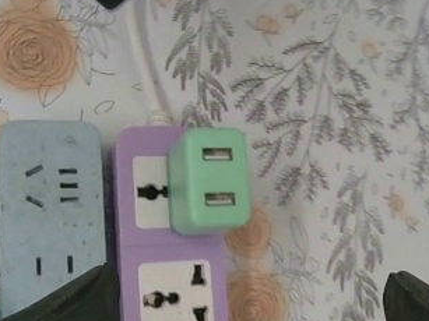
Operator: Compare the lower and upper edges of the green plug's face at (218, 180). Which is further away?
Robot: the upper edge
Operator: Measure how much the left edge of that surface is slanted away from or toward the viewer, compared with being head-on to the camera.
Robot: toward the viewer by 15 degrees
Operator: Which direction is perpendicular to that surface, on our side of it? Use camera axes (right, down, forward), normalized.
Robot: x=0.25, y=-0.19, z=-0.95
